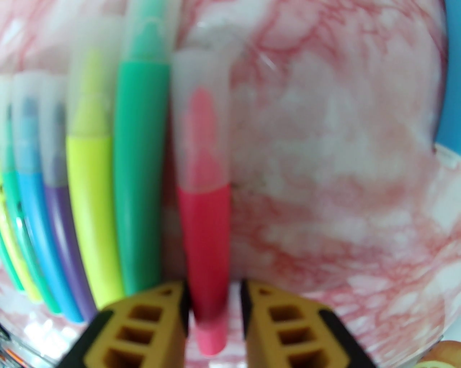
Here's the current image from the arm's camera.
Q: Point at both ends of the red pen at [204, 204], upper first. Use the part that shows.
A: [198, 48] and [215, 355]
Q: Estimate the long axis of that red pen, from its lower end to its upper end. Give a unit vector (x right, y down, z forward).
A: [-0.02, -0.95, -0.32]
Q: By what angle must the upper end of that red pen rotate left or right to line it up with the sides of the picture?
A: Turn it right by 3 deg.
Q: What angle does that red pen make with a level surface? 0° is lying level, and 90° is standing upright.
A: 4 deg.
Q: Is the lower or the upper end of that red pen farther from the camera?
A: Lower.
